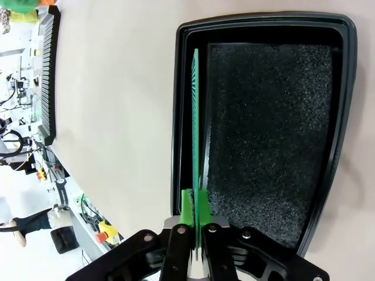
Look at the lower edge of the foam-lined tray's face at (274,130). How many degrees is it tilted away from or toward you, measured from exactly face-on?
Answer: away by 6 degrees
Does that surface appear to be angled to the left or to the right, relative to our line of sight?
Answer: left
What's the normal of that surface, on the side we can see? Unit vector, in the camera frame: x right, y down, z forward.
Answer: x=-0.70, y=0.14, z=-0.70
